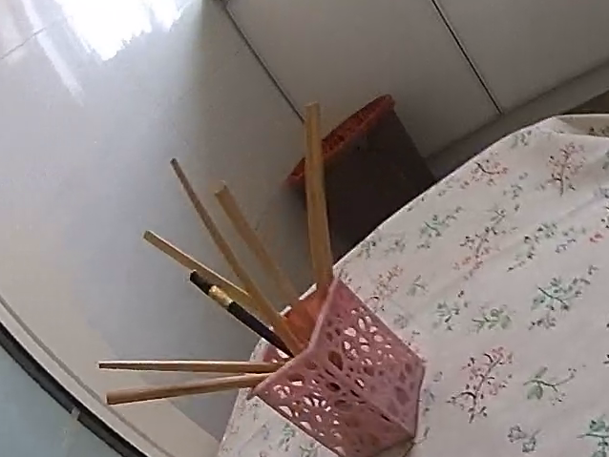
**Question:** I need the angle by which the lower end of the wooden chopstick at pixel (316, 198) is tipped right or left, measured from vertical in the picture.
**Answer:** Right by 4 degrees

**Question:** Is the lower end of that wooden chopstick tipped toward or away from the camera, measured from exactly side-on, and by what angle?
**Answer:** Toward by 6 degrees

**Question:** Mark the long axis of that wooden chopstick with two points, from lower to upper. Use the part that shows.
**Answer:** (326, 292) and (312, 102)

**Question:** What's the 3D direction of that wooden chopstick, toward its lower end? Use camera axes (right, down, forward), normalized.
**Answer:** [0.15, 0.99, -0.07]

